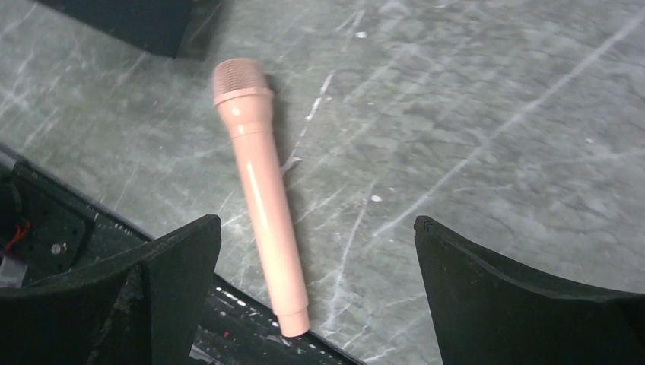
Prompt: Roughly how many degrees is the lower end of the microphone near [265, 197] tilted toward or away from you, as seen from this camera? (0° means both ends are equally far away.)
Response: 5 deg away from me.

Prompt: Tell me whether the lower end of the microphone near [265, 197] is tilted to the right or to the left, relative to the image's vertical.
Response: To the right.

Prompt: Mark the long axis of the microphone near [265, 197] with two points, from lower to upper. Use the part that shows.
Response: [297, 336] and [233, 59]

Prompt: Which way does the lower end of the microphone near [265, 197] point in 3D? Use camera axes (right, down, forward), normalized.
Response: x=0.21, y=0.97, z=0.07

